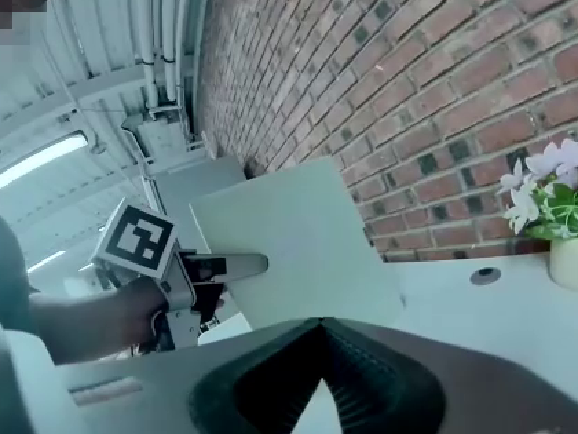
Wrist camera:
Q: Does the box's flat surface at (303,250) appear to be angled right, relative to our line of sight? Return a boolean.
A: true
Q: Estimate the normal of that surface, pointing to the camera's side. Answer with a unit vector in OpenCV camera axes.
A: (0.32, -0.15, -0.94)
